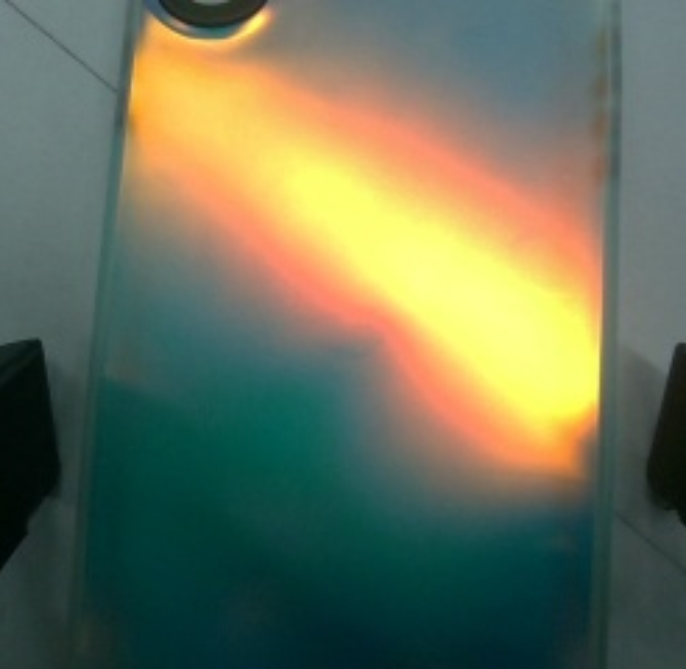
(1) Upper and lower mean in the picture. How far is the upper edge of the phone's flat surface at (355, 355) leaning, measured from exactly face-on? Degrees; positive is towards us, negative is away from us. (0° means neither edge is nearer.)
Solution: -4
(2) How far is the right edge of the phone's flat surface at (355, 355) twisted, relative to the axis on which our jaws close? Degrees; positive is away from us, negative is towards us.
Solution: -1
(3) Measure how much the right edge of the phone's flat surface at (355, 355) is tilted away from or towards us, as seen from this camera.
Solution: 6 degrees away
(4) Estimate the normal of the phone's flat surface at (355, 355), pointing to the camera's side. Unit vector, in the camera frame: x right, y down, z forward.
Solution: x=0.08, y=-0.10, z=-0.99
